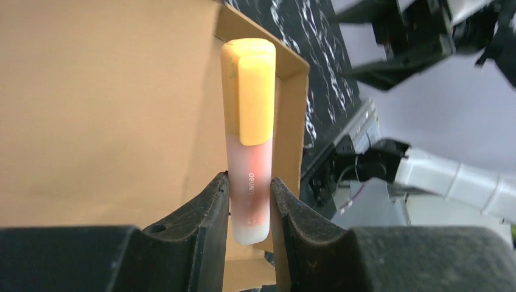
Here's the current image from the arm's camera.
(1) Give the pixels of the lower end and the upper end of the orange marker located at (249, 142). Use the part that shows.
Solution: (251, 244) and (248, 38)
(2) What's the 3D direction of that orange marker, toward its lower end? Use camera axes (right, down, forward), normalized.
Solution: [0.00, 0.86, 0.51]
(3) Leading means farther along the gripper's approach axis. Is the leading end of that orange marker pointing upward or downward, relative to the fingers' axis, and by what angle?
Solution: Up by 71 degrees.
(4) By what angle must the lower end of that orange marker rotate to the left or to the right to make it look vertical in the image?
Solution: Turn it left by 1 degree.
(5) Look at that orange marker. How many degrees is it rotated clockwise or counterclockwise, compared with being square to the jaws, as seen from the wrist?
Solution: CCW by 1 degree.
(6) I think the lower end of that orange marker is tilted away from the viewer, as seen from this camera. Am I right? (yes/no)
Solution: Yes.
